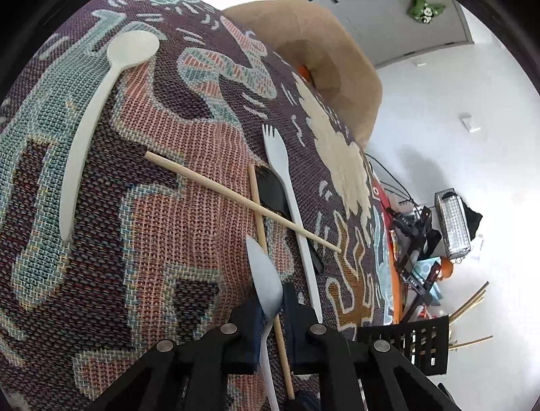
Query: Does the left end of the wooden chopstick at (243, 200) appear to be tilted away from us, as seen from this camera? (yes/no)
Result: no
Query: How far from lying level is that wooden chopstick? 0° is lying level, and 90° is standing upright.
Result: 2°
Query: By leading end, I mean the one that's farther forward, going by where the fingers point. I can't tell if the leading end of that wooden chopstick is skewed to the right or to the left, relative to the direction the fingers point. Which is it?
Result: right
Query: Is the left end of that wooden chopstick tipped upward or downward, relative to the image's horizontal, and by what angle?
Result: 27° up
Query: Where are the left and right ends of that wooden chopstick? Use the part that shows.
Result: (145, 153) and (340, 252)
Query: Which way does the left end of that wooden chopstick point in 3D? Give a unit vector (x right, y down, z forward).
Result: (-0.71, -0.39, -0.58)
